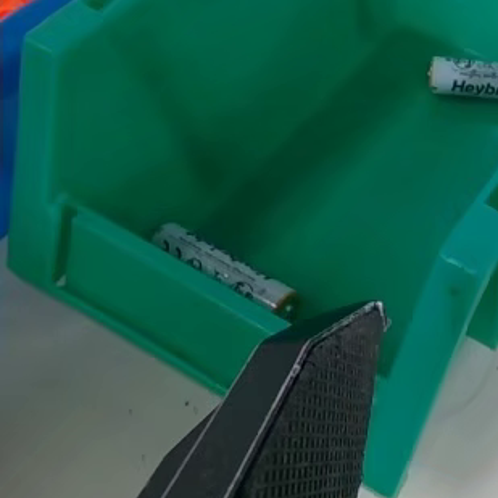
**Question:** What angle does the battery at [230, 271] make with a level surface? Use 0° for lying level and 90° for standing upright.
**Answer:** 1 degree

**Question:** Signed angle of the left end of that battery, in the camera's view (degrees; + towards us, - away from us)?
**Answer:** -32

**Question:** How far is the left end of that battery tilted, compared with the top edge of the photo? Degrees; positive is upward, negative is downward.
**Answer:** 29

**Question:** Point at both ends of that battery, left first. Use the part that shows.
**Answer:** [157, 230] and [297, 309]

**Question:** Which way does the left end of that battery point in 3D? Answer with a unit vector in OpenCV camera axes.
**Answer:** [-0.74, -0.43, 0.51]

